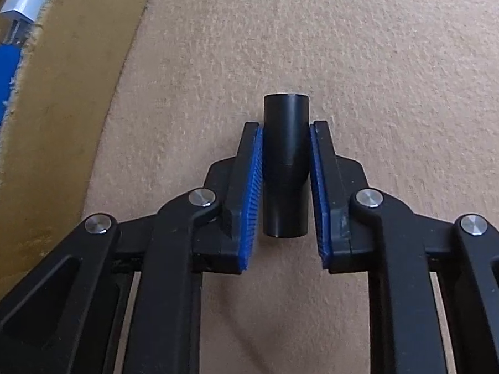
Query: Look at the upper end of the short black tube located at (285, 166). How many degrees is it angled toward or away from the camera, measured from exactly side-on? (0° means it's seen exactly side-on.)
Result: 6° toward the camera
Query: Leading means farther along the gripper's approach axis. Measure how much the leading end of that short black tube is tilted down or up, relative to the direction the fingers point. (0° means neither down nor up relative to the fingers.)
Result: 60° up
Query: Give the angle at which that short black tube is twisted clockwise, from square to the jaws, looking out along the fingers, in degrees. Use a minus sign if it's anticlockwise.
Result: 1
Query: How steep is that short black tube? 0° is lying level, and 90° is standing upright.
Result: 5°
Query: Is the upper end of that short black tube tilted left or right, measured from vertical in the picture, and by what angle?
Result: 1° right
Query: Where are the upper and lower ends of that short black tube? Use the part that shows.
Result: (287, 93) and (284, 238)
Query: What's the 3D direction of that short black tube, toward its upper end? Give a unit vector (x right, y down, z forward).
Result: x=0.03, y=-0.99, z=-0.16
